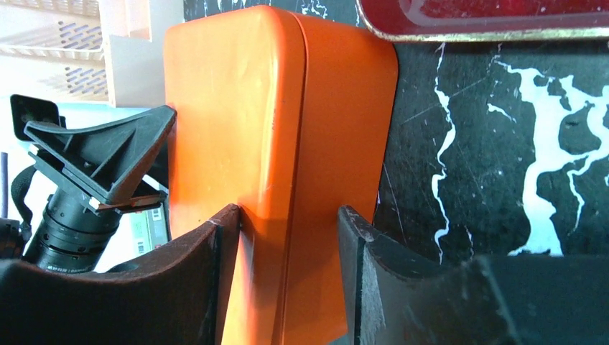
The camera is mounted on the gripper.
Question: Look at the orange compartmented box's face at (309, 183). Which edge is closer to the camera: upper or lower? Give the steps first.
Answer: Normal (right, down, forward): (0.53, 0.23, -0.82)
Result: Upper

